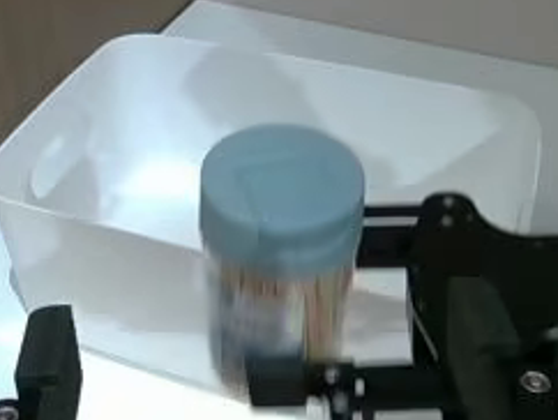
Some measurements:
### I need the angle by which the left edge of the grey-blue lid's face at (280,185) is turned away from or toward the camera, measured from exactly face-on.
0°

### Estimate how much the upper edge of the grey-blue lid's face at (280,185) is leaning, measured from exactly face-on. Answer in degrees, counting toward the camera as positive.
-47

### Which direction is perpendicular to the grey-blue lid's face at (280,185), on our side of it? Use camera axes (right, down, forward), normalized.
[0.00, -0.71, -0.70]

